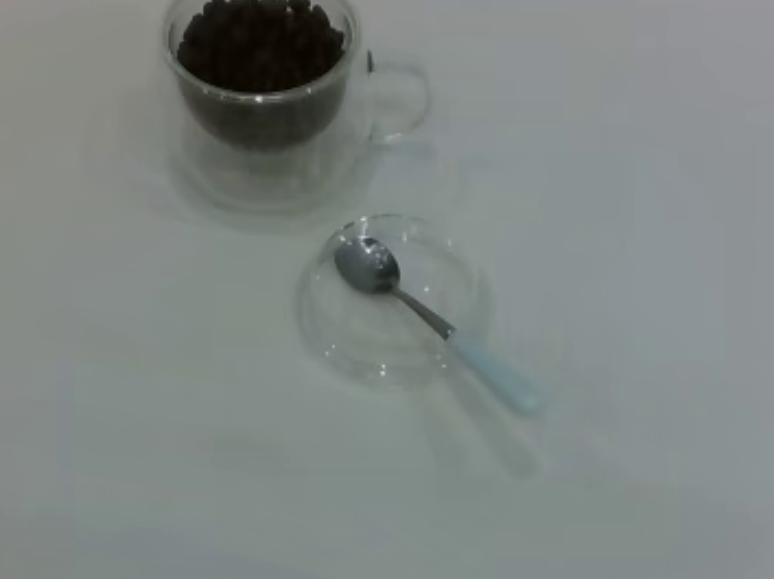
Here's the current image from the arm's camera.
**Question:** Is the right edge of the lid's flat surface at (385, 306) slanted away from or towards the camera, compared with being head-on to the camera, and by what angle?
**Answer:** Away by 3 deg

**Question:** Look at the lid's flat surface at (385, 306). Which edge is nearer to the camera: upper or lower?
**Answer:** Lower

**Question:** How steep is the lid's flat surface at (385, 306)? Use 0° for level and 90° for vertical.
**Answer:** 0 deg

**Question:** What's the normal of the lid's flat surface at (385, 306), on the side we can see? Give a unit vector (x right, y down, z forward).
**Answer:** x=0.04, y=-0.63, z=-0.78

